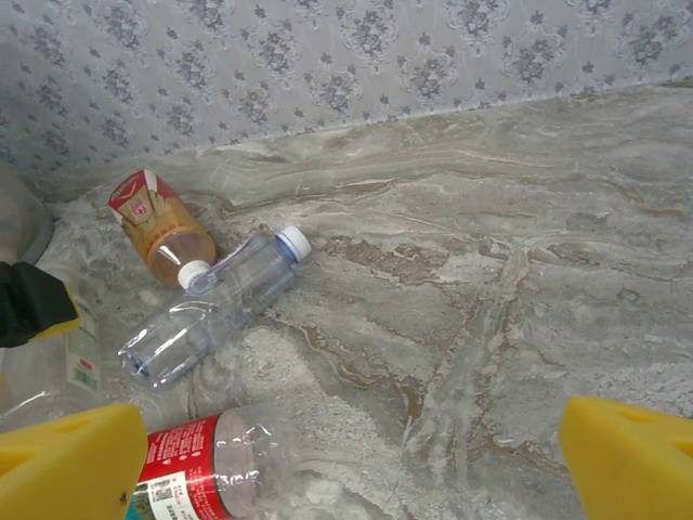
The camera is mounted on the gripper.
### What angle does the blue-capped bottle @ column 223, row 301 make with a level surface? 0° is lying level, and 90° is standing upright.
1 degree

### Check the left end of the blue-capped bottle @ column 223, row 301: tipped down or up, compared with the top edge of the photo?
down

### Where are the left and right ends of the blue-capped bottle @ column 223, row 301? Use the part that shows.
column 132, row 375 and column 304, row 235

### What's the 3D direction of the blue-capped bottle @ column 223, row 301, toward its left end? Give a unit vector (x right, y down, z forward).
x=-0.73, y=0.63, z=-0.25

